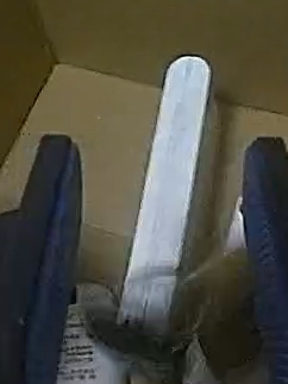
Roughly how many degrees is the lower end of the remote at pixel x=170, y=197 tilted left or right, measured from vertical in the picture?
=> left by 11°
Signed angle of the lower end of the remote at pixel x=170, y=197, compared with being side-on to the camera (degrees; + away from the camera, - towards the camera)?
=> -22
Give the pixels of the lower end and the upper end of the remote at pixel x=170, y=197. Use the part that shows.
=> x=141, y=336 and x=197, y=56
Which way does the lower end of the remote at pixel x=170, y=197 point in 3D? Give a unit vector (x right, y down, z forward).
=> (-0.20, 0.91, -0.35)
